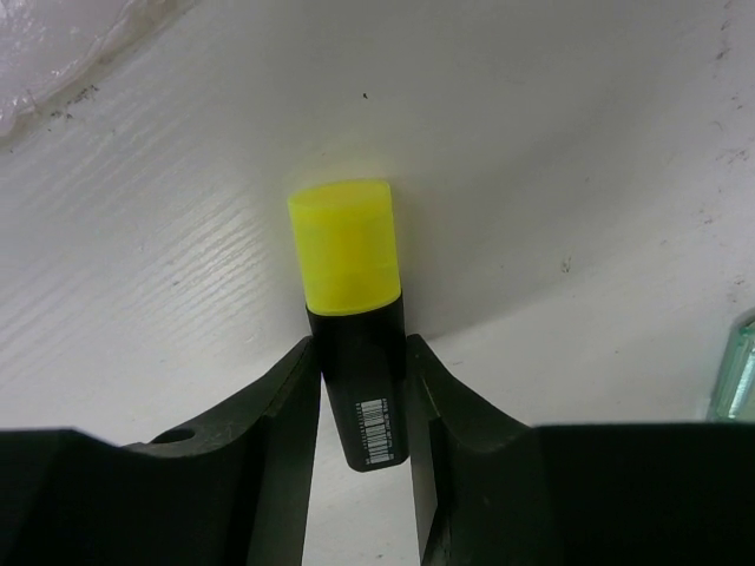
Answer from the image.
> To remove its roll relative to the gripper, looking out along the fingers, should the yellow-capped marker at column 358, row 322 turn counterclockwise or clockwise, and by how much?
turn it CW by 6 degrees
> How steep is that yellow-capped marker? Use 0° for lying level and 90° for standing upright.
6 degrees
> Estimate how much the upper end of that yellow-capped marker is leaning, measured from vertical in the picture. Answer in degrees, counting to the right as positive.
-8
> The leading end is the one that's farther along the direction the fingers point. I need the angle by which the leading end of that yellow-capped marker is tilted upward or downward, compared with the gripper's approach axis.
up by 66 degrees
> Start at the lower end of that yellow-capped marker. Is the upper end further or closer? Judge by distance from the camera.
closer
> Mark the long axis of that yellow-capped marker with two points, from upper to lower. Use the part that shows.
column 338, row 182 and column 379, row 468
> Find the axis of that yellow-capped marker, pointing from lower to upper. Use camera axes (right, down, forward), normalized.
(-0.10, -0.90, -0.43)
